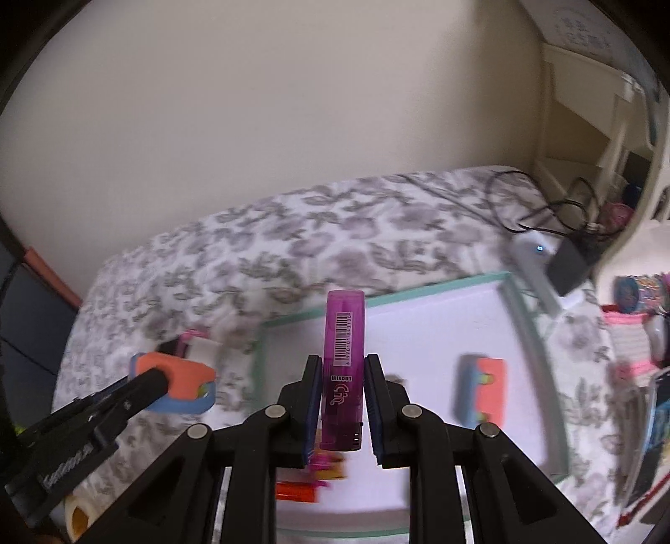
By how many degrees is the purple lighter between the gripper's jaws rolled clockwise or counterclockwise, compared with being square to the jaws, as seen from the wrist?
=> 2 degrees clockwise
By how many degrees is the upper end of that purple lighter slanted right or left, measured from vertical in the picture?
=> 2 degrees right
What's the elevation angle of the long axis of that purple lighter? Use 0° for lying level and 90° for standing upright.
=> 14 degrees
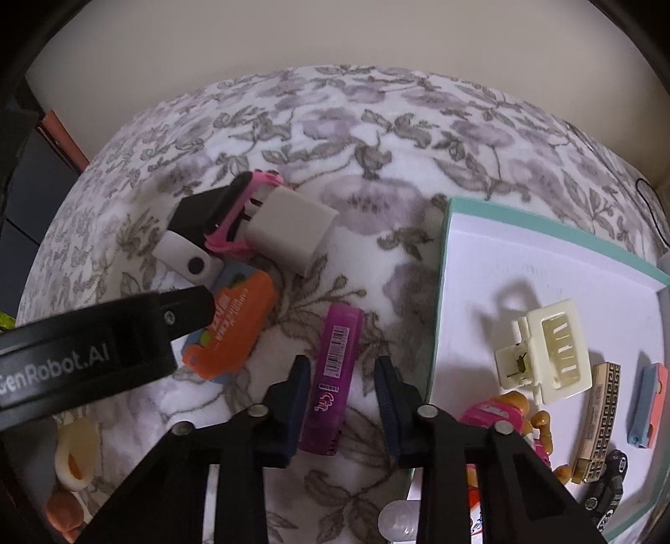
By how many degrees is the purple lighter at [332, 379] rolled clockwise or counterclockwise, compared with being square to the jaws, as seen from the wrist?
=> 14 degrees clockwise
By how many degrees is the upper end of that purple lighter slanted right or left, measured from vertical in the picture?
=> 12 degrees right
